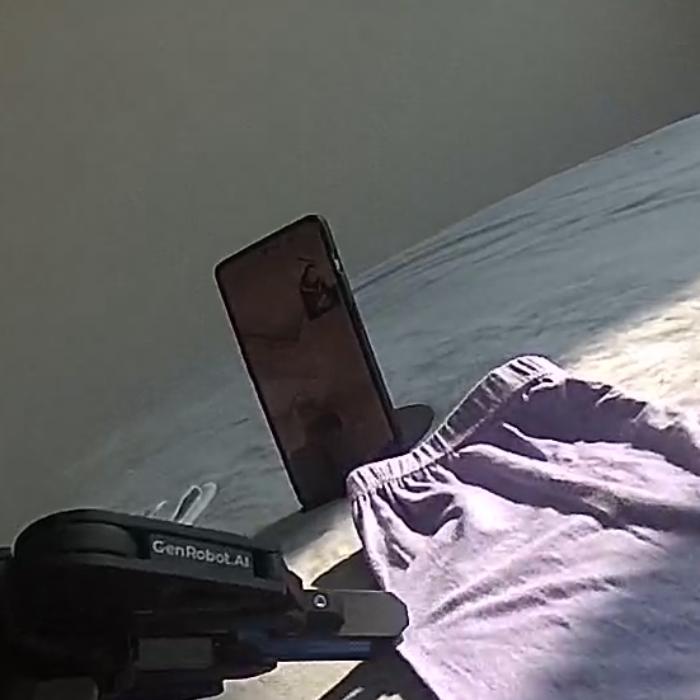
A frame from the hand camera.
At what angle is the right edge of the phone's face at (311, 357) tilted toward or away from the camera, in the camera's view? 27 degrees toward
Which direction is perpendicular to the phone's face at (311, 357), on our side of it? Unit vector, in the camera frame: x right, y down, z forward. (-0.41, 0.06, -0.91)
